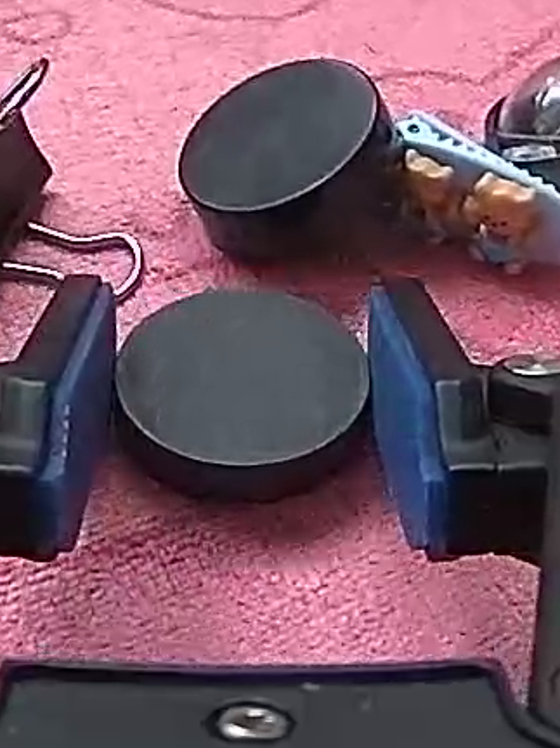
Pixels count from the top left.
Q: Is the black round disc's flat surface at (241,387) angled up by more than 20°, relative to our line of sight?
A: Yes.
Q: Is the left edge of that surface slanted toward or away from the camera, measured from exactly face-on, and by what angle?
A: 1° away from the camera.
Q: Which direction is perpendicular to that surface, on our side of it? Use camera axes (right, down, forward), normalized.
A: [0.00, -0.57, -0.82]
